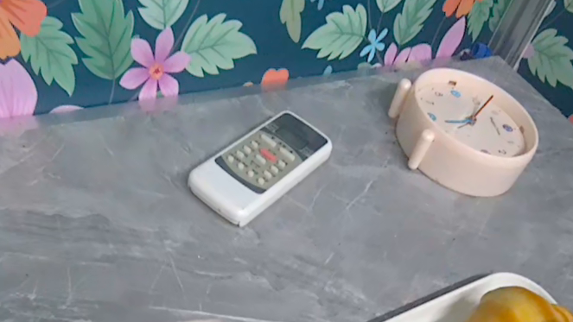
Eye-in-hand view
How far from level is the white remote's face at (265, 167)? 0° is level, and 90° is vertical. 2 degrees.
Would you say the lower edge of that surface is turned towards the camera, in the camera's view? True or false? True.
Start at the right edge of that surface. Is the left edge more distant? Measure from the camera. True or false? False.
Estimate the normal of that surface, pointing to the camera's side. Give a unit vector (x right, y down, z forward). x=0.27, y=-0.77, z=-0.58
